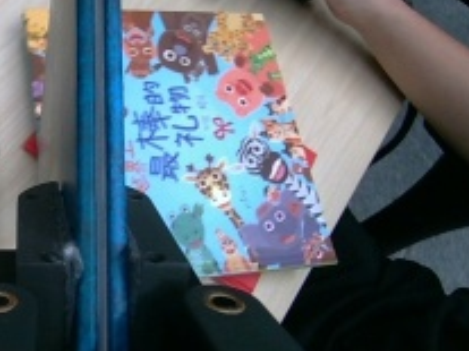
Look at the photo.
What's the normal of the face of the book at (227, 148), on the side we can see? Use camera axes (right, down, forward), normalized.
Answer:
(0.49, -0.35, -0.80)
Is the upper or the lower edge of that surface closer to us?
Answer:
lower
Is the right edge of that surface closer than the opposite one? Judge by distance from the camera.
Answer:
no
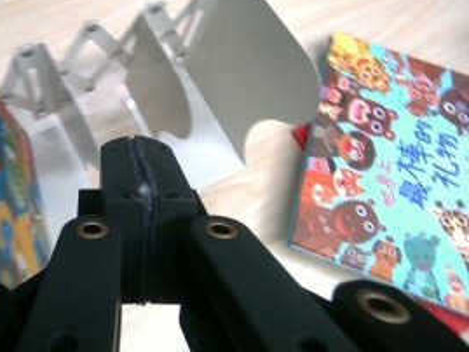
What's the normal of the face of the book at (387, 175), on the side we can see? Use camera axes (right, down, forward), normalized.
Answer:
(0.35, -0.26, -0.90)
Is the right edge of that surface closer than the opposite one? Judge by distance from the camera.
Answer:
no
